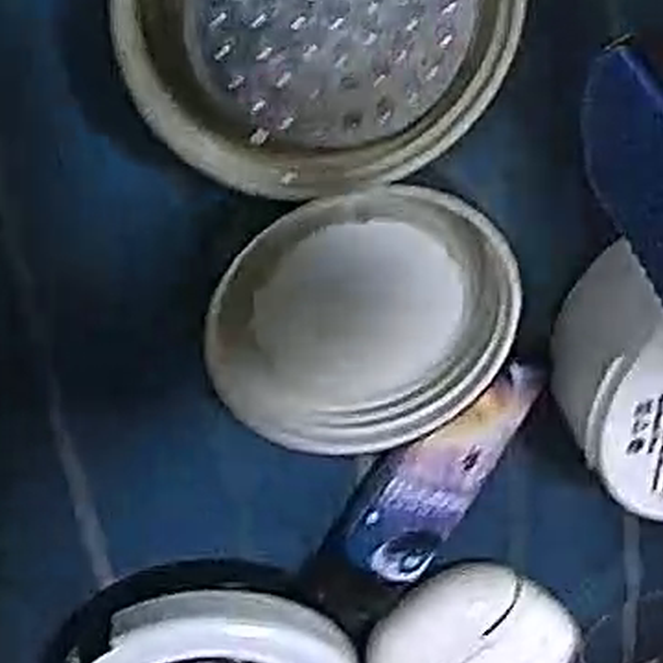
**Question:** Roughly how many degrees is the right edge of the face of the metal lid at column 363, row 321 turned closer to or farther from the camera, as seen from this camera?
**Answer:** 7 deg farther from the camera

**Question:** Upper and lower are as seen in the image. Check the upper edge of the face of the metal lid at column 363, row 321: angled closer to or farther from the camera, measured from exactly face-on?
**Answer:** Closer to the camera

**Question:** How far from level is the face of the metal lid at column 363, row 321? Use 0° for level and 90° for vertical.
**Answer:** 8 deg

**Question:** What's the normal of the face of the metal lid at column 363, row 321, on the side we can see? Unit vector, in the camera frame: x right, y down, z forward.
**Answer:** [0.08, 0.40, -0.91]

